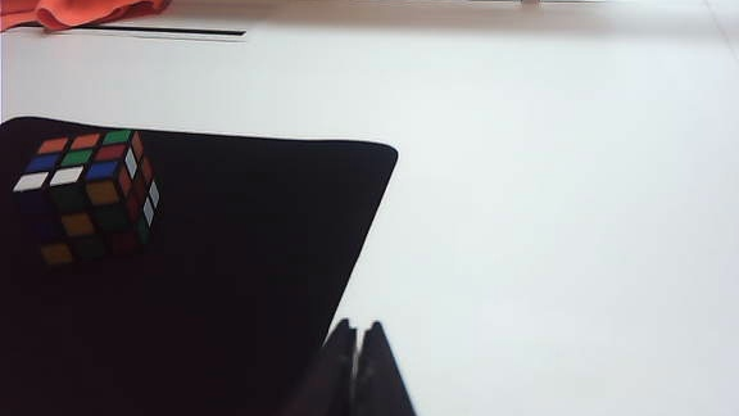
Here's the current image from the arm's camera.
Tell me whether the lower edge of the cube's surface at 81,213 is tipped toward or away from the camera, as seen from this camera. away
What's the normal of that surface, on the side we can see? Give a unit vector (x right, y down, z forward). [0.16, 0.62, -0.77]
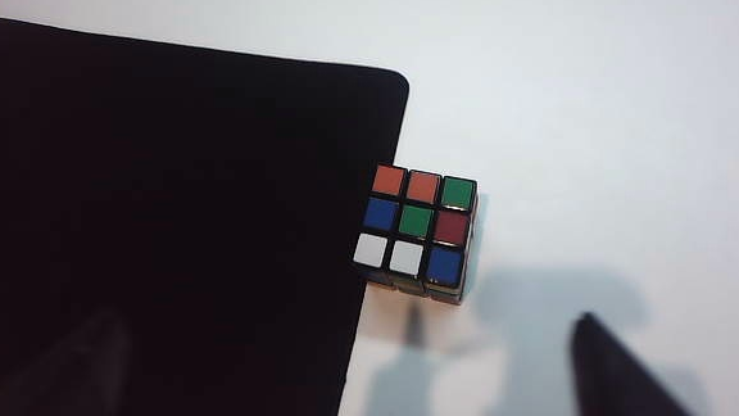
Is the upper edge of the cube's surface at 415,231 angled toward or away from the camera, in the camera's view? away
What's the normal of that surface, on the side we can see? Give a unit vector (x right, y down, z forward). [-0.15, -0.31, -0.94]
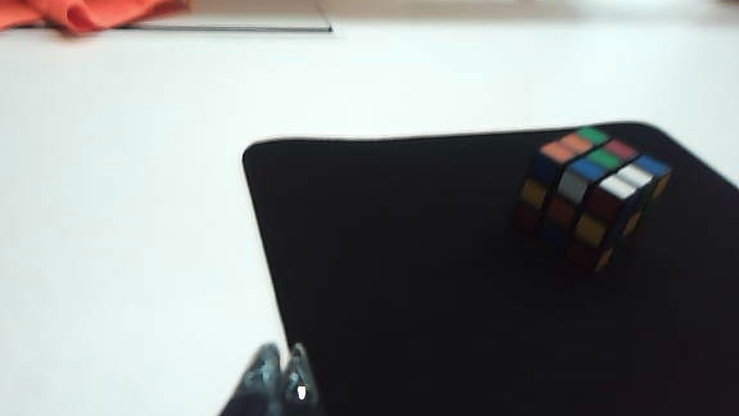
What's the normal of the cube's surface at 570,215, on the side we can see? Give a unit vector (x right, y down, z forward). [-0.74, 0.34, -0.59]
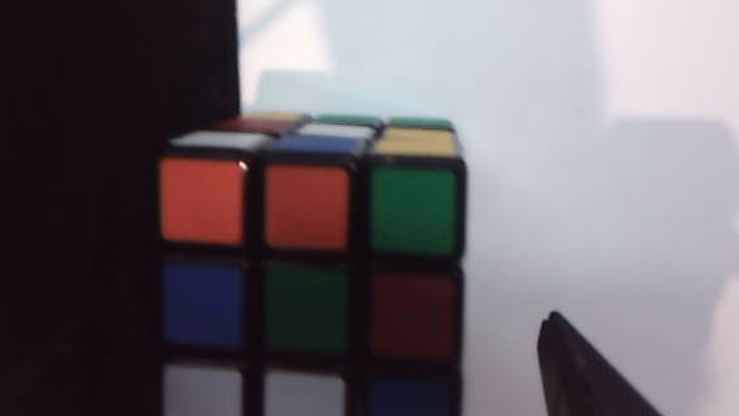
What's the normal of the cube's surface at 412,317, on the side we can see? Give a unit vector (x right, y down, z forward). [-0.07, 0.27, -0.96]
